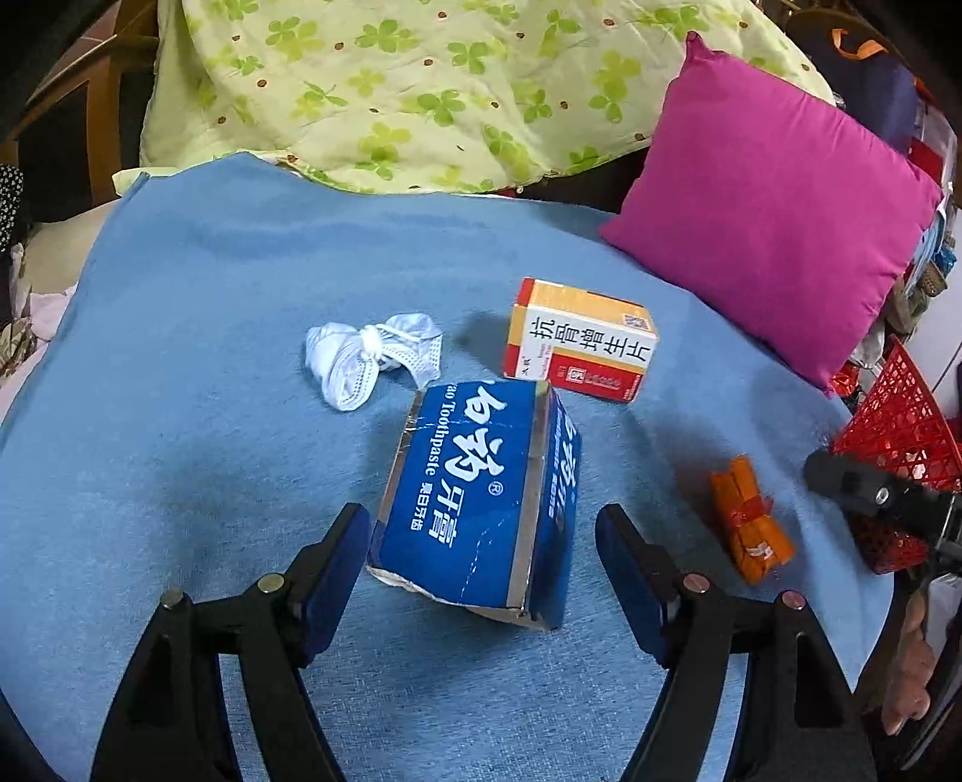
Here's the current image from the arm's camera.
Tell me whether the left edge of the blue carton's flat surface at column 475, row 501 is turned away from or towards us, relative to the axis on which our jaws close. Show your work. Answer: Normal (right, down, forward): x=-0.13, y=-0.63, z=-0.77
Line between the fingertips: x=1.00, y=0.01, z=0.01
Result: Away.
